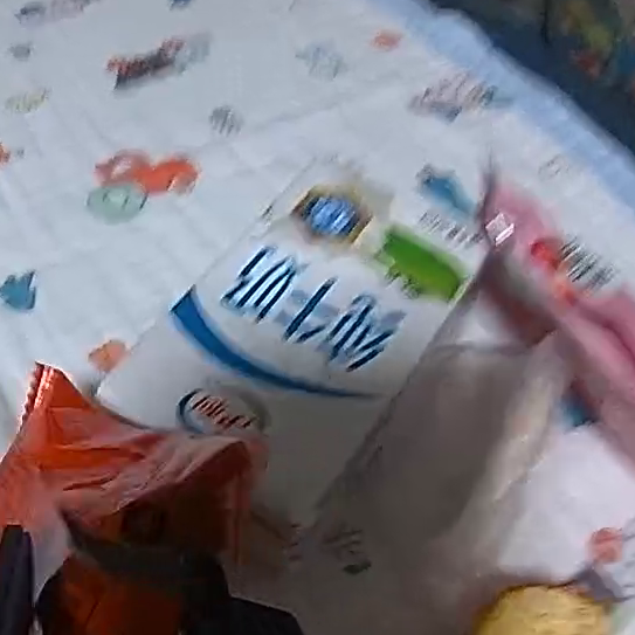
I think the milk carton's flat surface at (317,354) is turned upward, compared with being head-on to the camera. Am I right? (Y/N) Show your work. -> Normal (right, down, forward): [0.05, -0.62, -0.79]
Result: Y
